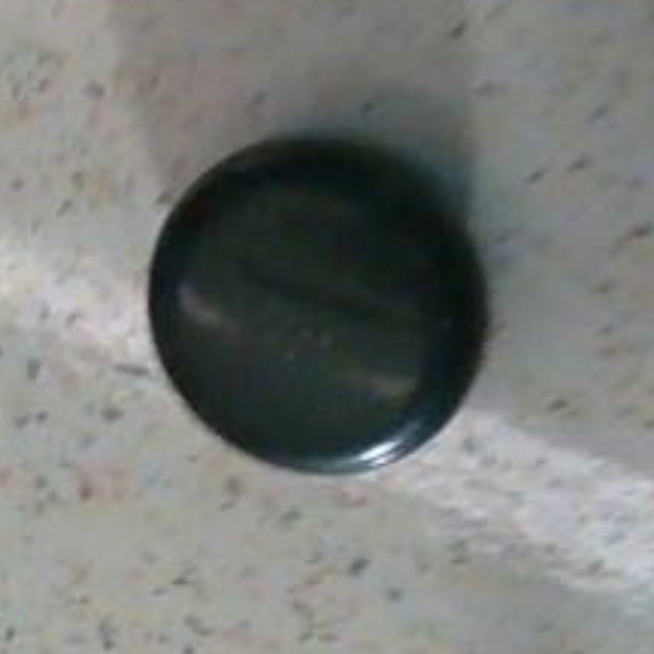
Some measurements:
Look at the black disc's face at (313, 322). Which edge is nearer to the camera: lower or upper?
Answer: Upper.
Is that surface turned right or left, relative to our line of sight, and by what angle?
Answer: Left by 14 degrees.
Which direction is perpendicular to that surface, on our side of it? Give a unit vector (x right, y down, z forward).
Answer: (-0.22, 0.25, -0.94)
